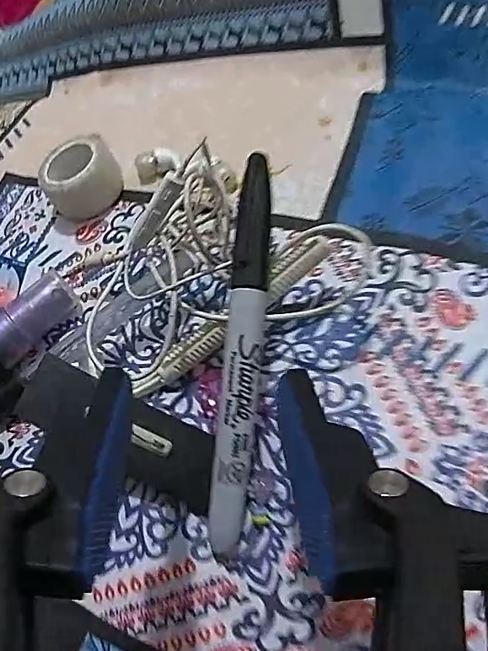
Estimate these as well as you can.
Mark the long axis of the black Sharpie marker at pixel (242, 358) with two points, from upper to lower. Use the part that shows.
(258, 152) and (221, 561)

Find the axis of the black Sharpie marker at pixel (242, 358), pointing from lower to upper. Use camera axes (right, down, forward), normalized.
[0.08, -0.98, 0.19]

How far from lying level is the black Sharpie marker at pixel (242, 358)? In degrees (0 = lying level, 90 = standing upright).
16 deg.

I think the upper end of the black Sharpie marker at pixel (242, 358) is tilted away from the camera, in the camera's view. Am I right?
Yes.

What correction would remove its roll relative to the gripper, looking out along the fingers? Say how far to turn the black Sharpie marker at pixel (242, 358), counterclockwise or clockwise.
Turn it counterclockwise by 7 deg.

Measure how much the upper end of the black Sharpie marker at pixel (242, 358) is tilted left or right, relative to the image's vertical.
Right by 5 deg.

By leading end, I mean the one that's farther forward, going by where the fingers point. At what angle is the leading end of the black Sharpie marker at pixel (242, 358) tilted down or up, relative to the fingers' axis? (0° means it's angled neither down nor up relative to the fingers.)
Up by 57 deg.

